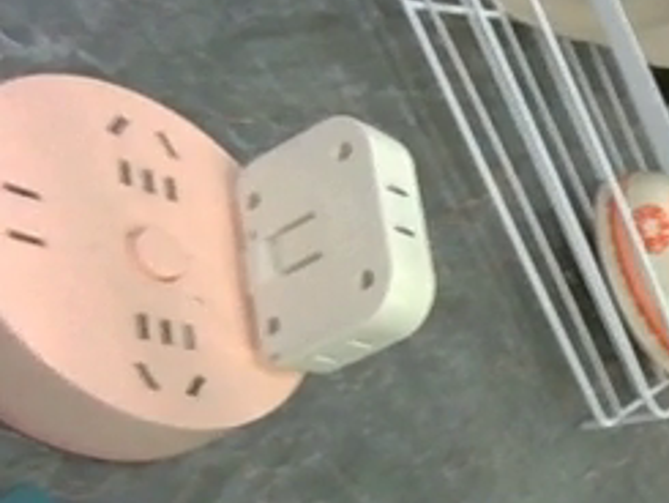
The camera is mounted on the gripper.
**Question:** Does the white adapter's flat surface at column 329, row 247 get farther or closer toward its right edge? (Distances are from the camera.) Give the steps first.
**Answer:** Normal (right, down, forward): x=-0.73, y=-0.23, z=-0.64
Result: closer

